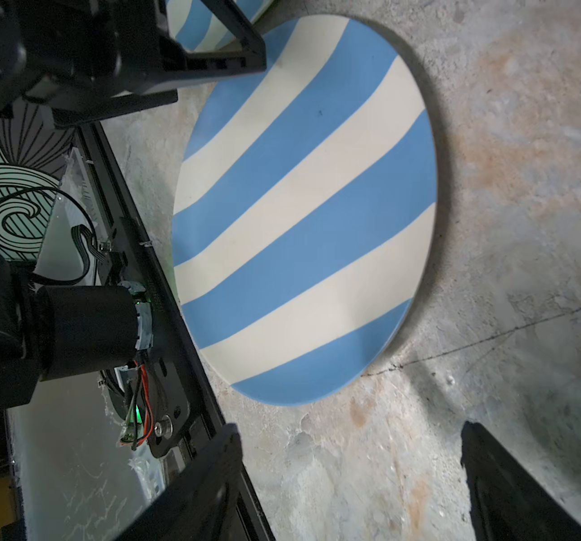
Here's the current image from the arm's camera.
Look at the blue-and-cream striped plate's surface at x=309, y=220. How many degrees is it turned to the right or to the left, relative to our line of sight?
Left by 40°.
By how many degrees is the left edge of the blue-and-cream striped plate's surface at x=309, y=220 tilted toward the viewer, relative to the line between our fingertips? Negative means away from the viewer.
-33
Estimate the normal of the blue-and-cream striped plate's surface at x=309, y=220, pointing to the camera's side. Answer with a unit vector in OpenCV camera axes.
(-0.68, -0.04, -0.73)
